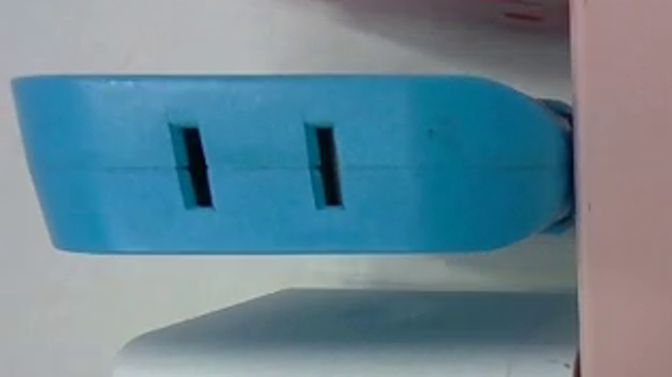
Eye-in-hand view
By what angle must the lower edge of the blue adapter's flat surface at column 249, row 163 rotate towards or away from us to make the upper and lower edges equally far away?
turn it towards us by 3 degrees
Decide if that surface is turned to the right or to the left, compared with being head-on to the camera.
to the left
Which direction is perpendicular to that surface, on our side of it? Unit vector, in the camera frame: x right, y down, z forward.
[-0.33, 0.06, -0.94]
